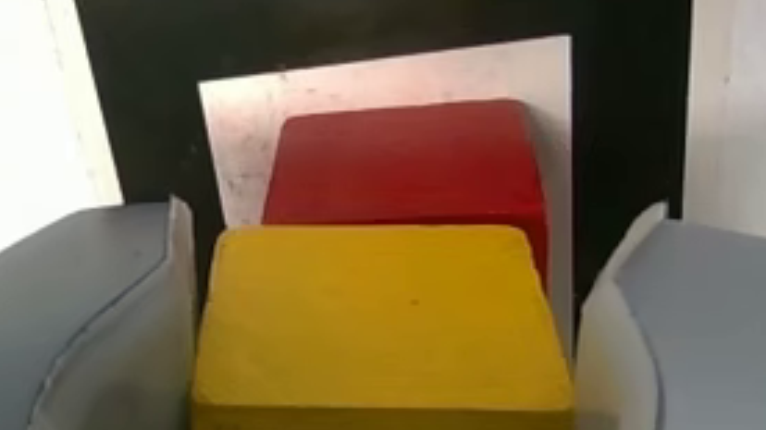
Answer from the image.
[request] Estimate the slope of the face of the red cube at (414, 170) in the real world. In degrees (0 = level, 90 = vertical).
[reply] 89 degrees
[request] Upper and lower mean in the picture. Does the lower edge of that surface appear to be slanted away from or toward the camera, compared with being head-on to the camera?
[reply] toward
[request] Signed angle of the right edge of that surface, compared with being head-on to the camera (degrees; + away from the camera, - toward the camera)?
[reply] -6
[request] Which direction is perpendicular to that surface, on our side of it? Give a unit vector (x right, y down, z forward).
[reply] x=-0.06, y=-0.89, z=-0.45
